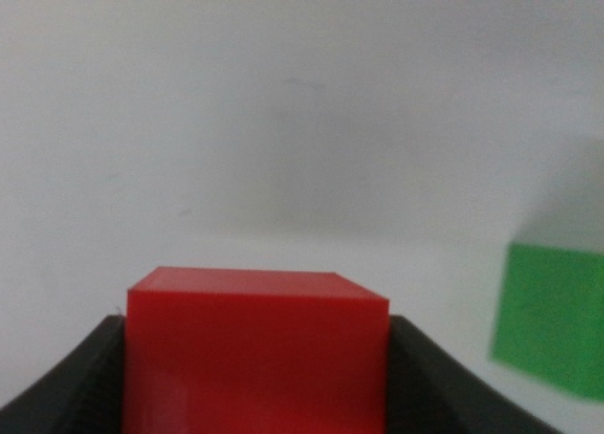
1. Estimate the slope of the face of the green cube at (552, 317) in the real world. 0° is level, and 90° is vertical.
87°
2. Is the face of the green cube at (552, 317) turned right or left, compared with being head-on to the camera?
Left
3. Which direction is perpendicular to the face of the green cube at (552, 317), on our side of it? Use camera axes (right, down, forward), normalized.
x=-0.95, y=-0.21, z=-0.24
